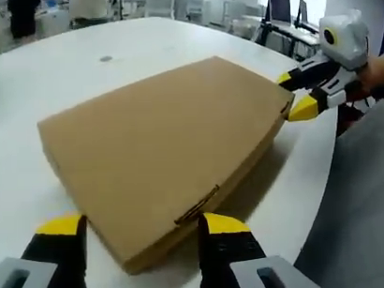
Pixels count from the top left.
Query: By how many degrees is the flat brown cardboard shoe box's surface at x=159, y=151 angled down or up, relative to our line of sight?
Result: 43 degrees up.
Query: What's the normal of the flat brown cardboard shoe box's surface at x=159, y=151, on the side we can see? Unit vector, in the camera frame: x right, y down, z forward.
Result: (0.18, -0.70, -0.69)
